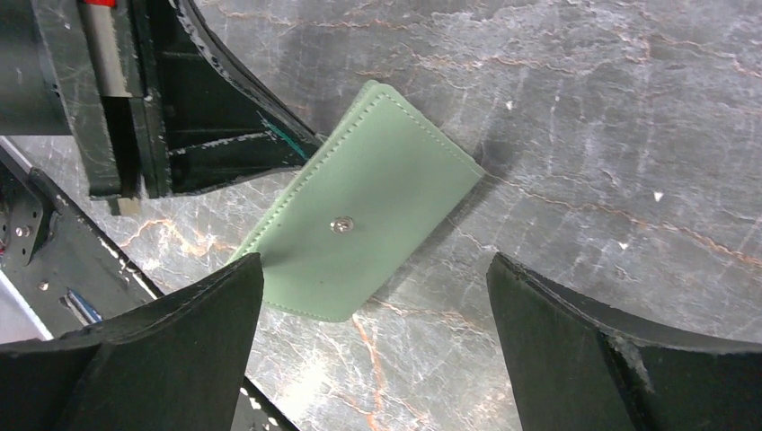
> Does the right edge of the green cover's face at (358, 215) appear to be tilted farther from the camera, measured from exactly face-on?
yes
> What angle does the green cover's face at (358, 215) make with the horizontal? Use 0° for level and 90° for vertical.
60 degrees
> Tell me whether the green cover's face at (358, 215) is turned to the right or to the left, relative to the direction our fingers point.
to the right
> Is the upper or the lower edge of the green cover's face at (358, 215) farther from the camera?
the lower edge
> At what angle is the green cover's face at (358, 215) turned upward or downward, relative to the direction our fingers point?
upward by 10 degrees
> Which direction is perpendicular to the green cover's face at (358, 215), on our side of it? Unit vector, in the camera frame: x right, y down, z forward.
x=0.39, y=0.60, z=-0.70
